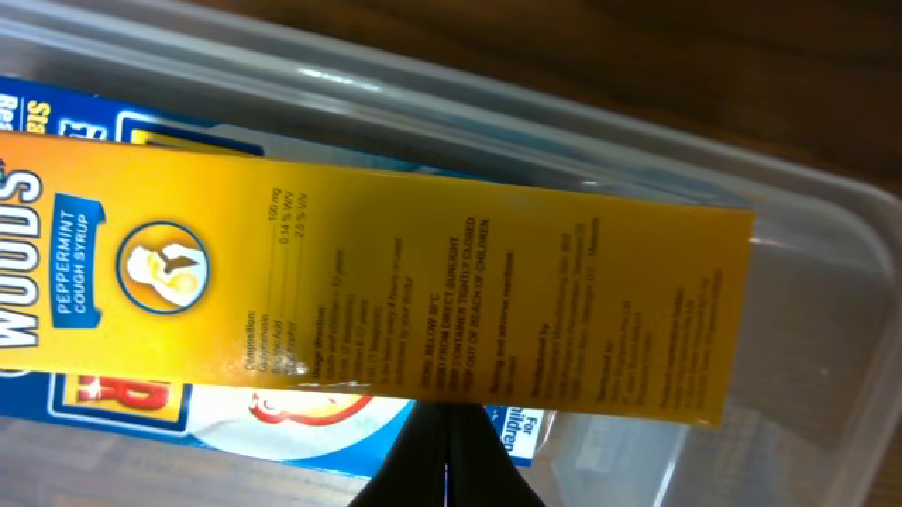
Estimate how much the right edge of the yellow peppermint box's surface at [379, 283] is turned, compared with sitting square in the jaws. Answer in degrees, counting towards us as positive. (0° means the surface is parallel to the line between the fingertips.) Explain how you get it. Normal (right, down, forward): (0.06, 0.11, -0.99)
Line between the fingertips: (1.00, 0.01, 0.00)
Result: -3
